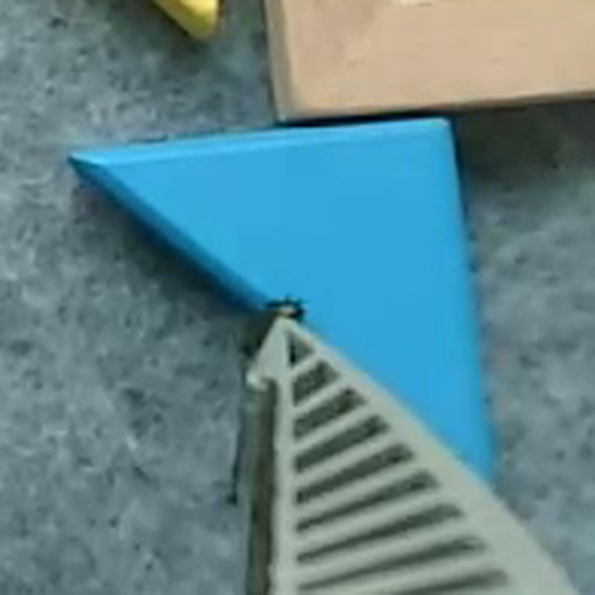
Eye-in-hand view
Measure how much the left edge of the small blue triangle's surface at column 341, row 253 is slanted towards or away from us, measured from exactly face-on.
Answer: Towards by 11 deg
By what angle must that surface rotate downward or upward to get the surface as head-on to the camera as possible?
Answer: Turn it up by 2 deg
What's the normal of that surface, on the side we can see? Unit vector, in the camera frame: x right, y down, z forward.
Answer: [0.15, 0.07, -0.99]
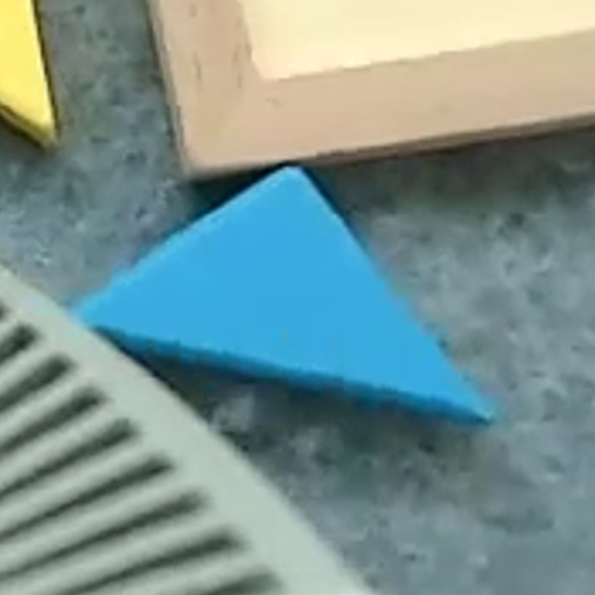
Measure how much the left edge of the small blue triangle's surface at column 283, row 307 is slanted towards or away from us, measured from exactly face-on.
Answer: Towards by 7 deg
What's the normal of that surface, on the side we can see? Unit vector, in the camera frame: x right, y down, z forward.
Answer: [0.14, -0.12, -0.98]
